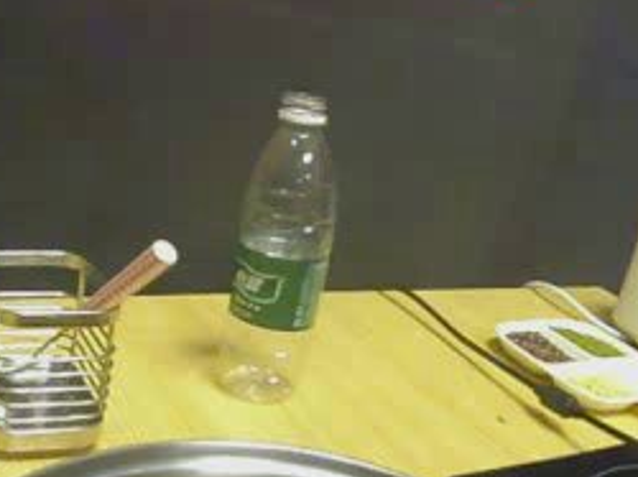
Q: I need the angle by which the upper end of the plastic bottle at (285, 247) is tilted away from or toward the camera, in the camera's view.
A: 8 deg toward
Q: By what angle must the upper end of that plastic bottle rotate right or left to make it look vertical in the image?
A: turn it 11 deg left
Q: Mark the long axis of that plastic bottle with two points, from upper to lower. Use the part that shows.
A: (308, 93) and (250, 399)
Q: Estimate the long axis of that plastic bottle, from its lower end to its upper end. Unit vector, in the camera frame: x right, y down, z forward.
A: [0.19, -0.98, -0.11]
